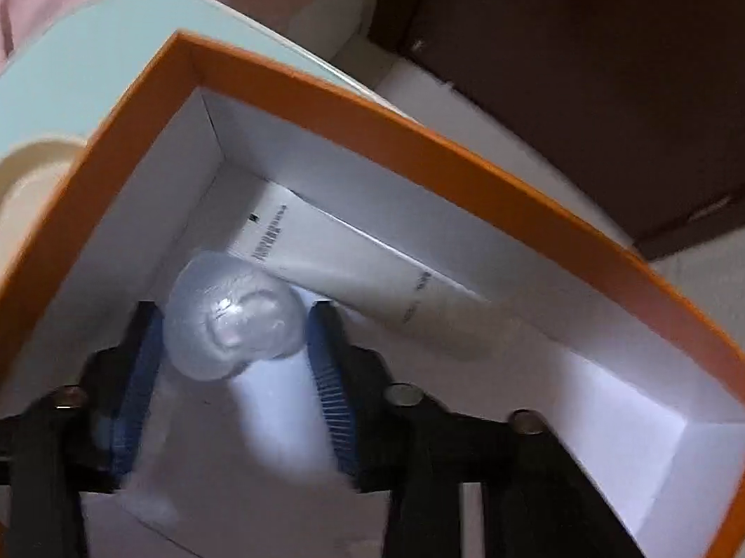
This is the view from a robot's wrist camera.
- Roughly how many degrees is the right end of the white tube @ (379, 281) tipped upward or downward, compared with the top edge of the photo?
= 27 degrees downward
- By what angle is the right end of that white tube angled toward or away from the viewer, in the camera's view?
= 8 degrees away from the viewer
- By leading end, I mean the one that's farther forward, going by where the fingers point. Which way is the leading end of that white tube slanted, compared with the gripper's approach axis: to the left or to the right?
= To the left
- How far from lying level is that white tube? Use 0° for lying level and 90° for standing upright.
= 1 degree
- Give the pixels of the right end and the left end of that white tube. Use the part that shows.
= (510, 347) and (245, 214)
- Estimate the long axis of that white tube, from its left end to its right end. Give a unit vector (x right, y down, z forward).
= x=0.89, y=0.45, z=0.11
